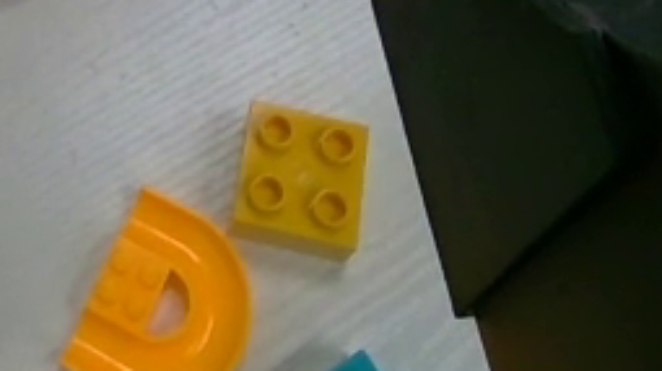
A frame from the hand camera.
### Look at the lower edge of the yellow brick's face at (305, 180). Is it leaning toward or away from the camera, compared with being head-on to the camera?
Toward

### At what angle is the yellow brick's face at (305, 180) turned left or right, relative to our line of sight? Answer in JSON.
{"direction": "right", "degrees": 8}

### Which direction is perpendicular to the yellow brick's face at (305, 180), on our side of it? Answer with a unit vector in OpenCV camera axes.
[0.15, -0.17, -0.97]

